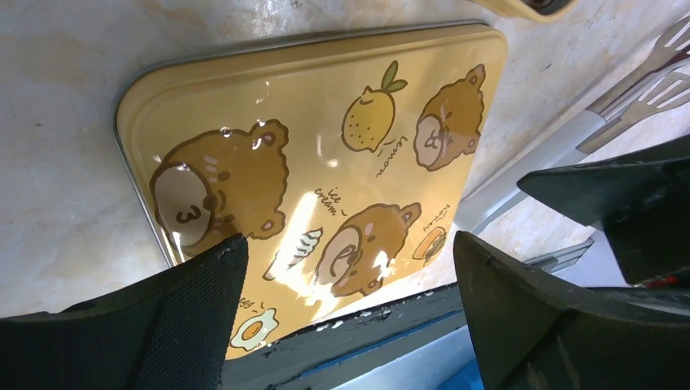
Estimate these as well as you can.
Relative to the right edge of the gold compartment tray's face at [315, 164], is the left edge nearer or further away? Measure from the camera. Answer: nearer
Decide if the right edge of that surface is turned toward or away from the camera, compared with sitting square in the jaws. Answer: away
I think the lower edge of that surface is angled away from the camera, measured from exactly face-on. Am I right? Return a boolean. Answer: true
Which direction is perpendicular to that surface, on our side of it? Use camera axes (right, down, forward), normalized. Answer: [0.53, 0.60, -0.60]
